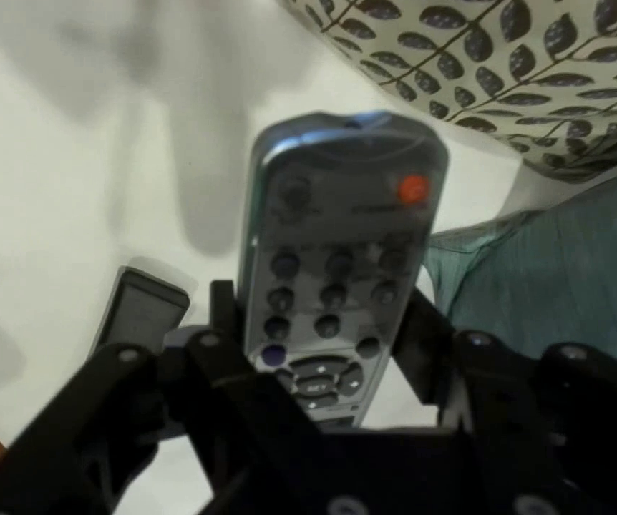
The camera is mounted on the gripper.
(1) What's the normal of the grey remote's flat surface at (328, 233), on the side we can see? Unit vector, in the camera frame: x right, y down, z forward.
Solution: [0.22, 0.54, -0.81]
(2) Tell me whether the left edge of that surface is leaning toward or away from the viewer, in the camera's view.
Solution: toward
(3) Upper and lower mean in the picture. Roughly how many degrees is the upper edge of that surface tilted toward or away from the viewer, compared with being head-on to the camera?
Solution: 31° toward
